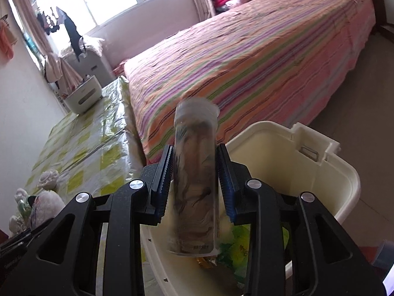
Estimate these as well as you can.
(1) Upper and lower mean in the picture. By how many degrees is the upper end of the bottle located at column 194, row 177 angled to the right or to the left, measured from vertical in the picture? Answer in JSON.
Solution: {"direction": "none", "degrees": 0}
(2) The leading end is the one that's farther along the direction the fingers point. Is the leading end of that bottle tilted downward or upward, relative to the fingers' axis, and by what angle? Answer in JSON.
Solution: {"direction": "up", "degrees": 42}
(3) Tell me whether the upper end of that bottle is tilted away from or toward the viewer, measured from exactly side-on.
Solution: away
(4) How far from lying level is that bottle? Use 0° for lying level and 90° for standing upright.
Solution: 22°
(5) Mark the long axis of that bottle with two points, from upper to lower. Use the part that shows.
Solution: column 194, row 96 and column 193, row 256
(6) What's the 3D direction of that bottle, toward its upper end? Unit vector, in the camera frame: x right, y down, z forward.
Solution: [0.00, -0.94, 0.35]
